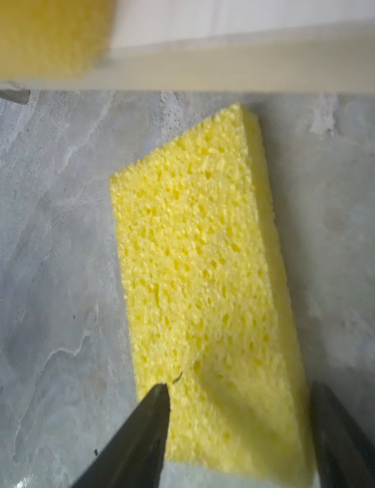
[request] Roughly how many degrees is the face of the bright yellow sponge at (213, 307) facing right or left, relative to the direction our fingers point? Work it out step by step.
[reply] Normal (right, down, forward): x=-0.66, y=0.01, z=-0.75
Fingers: x=0.16, y=-0.45, z=0.88
Result: Left by 34 degrees
